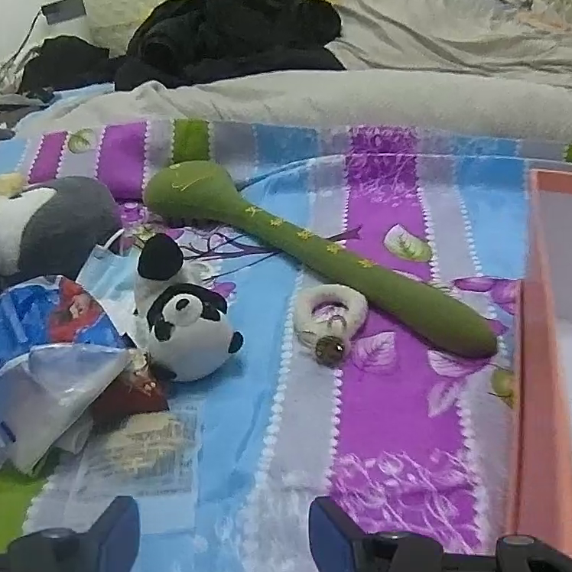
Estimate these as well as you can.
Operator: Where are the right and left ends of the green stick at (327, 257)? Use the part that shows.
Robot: (493, 355) and (155, 168)
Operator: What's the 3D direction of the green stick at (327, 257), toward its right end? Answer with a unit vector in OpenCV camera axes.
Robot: [0.61, 0.39, -0.69]
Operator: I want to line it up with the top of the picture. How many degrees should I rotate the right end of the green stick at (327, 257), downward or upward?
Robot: turn it up by 29°
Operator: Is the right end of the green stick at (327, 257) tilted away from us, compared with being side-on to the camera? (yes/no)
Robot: no
